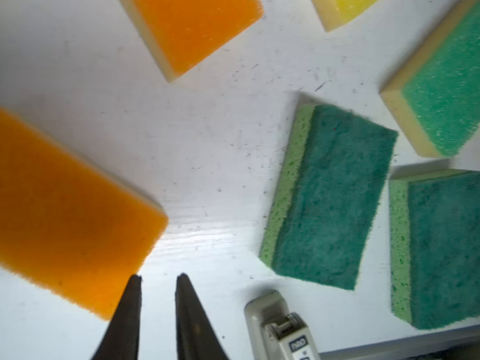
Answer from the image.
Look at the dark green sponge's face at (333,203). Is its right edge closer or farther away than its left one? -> farther away
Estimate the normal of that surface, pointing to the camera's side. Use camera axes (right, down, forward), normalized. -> [0.49, 0.15, -0.86]
